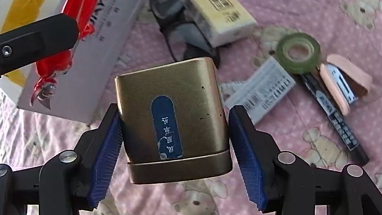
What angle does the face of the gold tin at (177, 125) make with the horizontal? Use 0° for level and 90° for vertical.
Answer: 17°
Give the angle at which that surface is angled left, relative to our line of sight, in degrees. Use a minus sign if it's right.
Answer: 11
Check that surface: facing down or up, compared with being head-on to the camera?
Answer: Down
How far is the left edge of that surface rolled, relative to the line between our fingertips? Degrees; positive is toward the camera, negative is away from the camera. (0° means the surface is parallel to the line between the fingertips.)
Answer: -11
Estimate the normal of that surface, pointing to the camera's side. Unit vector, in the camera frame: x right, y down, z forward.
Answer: [-0.13, 0.08, -0.99]
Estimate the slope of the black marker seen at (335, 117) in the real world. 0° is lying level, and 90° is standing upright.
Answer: 0°
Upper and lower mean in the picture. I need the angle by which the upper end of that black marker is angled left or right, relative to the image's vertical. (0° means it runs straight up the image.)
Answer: 33° left
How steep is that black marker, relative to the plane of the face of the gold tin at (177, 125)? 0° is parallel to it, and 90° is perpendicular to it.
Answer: 17°
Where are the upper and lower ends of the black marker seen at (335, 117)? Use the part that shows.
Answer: (302, 71) and (364, 165)
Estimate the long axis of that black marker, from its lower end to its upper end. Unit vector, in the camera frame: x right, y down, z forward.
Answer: [-0.46, -0.84, 0.29]
